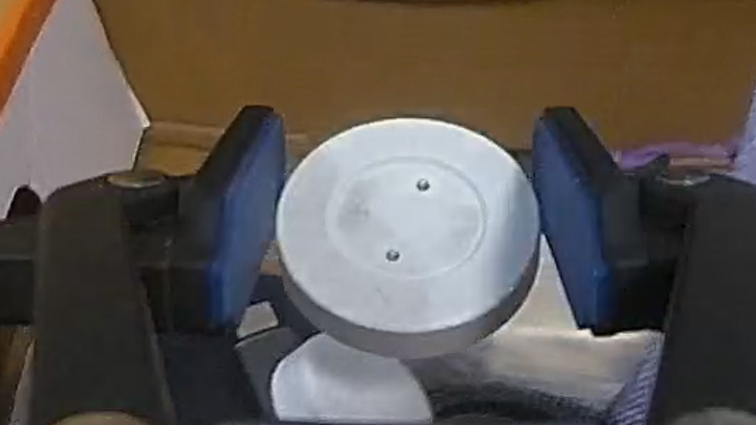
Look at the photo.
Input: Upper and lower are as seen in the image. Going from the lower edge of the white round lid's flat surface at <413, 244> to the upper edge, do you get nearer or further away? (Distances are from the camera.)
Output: Further away
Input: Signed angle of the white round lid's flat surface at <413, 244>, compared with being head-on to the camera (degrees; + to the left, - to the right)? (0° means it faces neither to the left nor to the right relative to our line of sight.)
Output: -2
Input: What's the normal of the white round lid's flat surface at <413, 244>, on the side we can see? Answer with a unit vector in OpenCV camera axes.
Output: [0.00, -0.42, -0.91]
